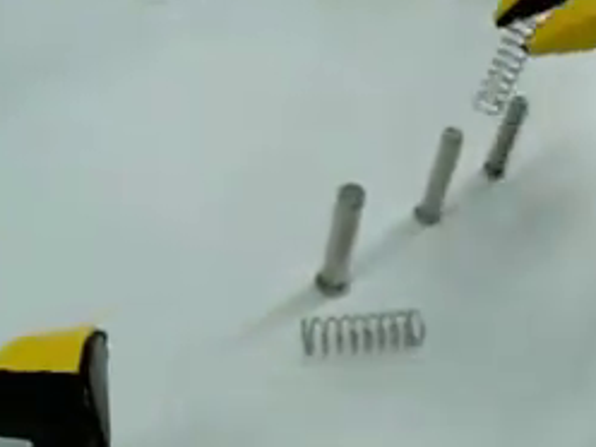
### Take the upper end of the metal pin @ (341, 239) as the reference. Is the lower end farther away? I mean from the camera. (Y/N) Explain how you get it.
Ends: lower (331, 295); upper (352, 183)
Axis, upper to lower (right, down, forward): x=-0.09, y=0.73, z=0.67
Result: Y

